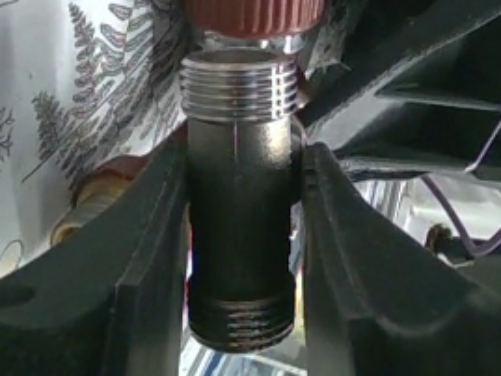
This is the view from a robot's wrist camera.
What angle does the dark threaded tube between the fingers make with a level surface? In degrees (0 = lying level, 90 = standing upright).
12 deg
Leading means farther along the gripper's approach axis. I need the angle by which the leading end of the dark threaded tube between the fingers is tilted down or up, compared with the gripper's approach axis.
46 deg up
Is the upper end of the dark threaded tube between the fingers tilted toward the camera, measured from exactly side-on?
yes
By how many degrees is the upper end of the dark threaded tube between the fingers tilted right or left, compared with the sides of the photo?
2 deg left
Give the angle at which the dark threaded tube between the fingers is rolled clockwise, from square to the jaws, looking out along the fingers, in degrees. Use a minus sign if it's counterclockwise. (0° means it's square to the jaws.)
-3
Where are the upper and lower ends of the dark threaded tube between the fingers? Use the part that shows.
<234, 49> and <245, 352>
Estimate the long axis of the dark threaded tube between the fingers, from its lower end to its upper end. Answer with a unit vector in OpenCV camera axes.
[-0.03, -0.96, -0.27]
